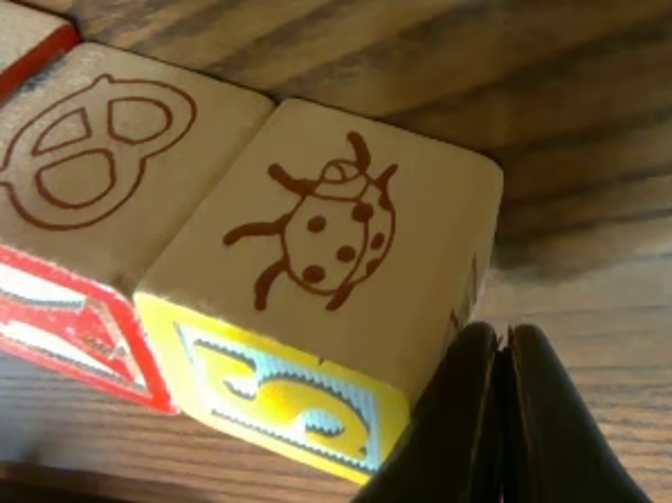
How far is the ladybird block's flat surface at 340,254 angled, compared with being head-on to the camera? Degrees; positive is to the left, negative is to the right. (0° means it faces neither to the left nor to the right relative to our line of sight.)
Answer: 3
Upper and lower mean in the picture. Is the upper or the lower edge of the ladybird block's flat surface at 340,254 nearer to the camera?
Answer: the lower edge
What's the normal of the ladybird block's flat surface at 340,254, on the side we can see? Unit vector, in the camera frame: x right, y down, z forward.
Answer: x=-0.04, y=-0.55, z=-0.83
